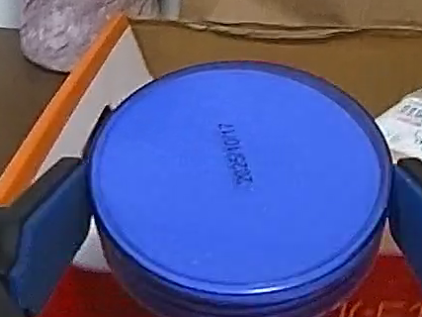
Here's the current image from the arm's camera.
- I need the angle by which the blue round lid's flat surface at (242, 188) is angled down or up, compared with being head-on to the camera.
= 37° up
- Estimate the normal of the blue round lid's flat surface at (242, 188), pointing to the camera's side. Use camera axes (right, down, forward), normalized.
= (-0.02, -0.64, -0.77)
